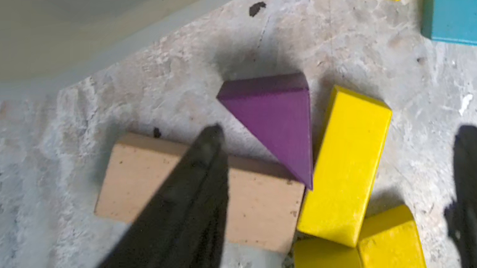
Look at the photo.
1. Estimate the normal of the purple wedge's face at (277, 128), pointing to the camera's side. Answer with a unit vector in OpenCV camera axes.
x=-0.08, y=0.35, z=-0.93
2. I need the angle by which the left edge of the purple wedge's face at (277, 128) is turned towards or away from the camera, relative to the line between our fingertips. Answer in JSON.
{"direction": "towards", "degrees": 8}
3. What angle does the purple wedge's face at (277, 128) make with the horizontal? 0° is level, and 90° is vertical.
2°
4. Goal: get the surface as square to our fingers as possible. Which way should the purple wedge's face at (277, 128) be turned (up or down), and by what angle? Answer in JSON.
{"turn": "down", "degrees": 33}
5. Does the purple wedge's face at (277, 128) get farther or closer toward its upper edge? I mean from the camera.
Closer
